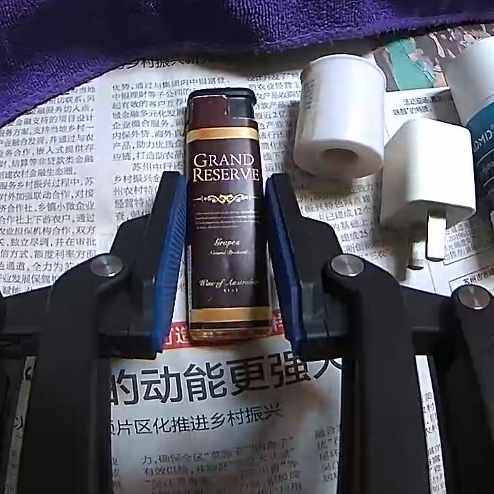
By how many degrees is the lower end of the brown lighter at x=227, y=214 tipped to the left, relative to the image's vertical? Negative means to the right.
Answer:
-1
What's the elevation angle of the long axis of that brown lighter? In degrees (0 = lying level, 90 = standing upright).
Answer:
4°
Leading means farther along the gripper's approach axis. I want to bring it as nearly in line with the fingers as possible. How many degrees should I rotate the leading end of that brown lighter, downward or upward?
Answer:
turn it 43° down
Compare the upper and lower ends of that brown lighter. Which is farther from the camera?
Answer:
upper
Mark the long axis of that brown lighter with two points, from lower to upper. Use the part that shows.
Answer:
x=230, y=339 and x=224, y=88
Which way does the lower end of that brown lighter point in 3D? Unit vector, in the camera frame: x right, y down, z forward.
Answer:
[0.04, 0.99, -0.16]
